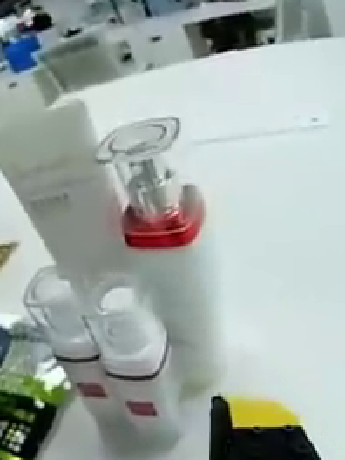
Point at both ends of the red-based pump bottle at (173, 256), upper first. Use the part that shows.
(128, 125) and (203, 390)
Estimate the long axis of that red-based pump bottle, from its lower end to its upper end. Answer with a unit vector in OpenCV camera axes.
(-0.26, -0.85, -0.46)
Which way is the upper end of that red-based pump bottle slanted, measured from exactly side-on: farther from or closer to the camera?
closer
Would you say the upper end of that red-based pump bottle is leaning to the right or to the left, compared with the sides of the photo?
left
